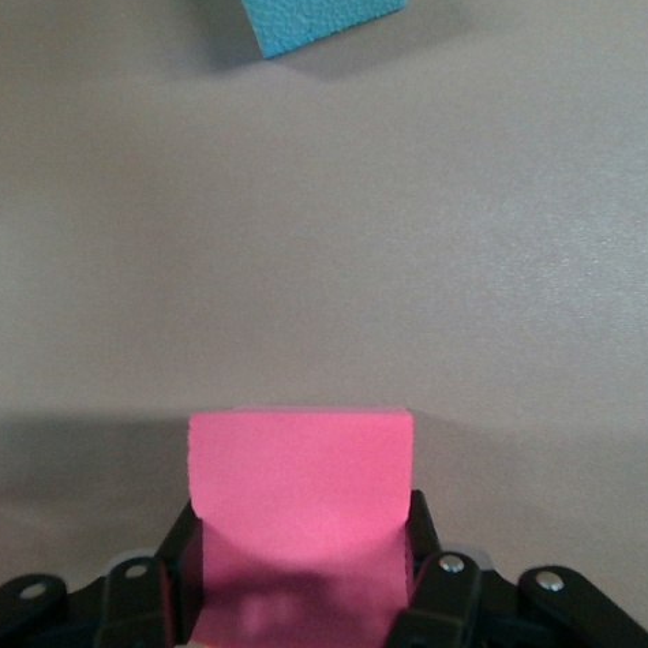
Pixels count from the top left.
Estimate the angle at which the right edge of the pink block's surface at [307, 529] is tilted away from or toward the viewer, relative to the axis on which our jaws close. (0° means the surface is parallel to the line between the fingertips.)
Toward by 4°
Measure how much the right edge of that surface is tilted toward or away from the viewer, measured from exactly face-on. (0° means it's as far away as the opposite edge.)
Toward by 7°
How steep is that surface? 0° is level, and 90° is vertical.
1°
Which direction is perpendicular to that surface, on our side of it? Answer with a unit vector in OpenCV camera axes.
(-0.09, -0.05, -0.99)
